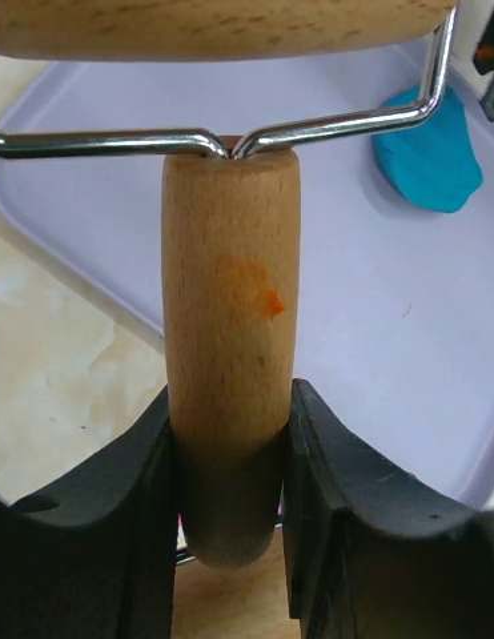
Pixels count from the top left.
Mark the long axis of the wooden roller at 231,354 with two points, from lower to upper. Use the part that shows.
227,566 and 236,149
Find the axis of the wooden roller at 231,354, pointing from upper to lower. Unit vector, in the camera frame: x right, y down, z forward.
(-0.03, 0.91, 0.40)
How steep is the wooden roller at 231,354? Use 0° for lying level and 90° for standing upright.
28°
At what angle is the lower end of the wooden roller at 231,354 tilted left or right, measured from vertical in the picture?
1° left
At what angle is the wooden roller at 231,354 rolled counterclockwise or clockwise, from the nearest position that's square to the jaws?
1° clockwise
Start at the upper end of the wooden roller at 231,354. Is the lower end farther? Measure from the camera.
Yes
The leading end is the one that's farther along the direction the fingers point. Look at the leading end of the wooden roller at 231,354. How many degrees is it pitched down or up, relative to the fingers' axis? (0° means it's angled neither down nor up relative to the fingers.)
64° up
